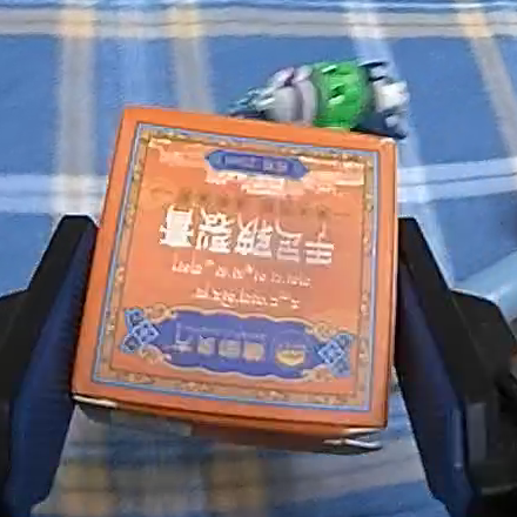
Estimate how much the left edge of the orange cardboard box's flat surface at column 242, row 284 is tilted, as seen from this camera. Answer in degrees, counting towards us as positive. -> 3
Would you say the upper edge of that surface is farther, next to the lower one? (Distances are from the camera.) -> Yes.
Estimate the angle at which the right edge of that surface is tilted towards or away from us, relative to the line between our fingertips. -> Away from us by 3°.
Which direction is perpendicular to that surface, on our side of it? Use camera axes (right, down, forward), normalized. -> [0.07, -0.28, -0.96]
